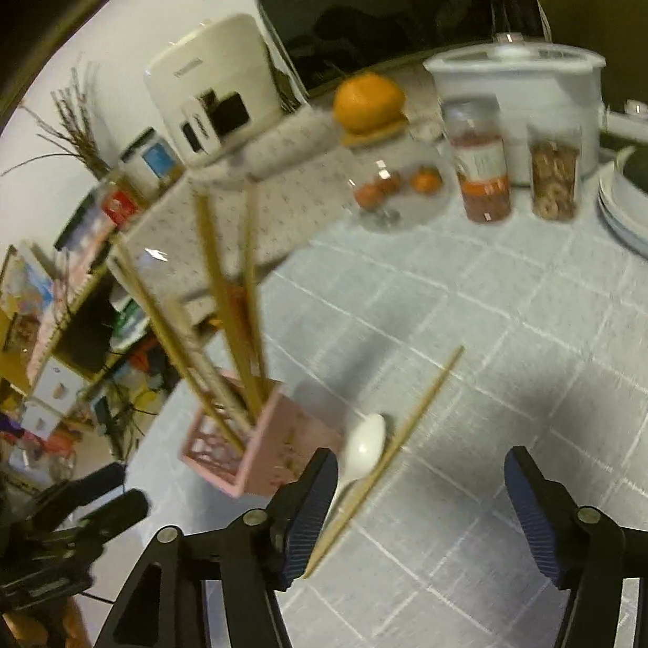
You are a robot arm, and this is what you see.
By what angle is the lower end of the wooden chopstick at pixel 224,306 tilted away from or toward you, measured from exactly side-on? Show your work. Ends: lower 264,417; upper 200,191
Axis, upper to lower (right, down, forward): x=0.12, y=0.84, z=0.54
Result: 29° away from me
